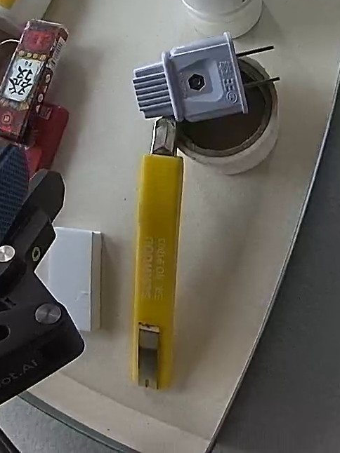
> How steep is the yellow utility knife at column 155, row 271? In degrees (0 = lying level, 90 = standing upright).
16 degrees
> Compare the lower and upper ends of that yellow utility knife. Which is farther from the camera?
the lower end
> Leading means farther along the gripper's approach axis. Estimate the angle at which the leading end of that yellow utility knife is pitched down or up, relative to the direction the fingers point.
62 degrees up
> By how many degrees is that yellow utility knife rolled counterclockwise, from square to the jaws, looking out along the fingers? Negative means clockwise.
-3
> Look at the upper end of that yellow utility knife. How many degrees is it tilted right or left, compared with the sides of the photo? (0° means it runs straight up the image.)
2 degrees right
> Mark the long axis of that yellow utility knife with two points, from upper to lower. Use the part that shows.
column 161, row 151 and column 152, row 389
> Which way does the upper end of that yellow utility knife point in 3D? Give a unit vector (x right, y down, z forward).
[0.05, -0.97, -0.24]
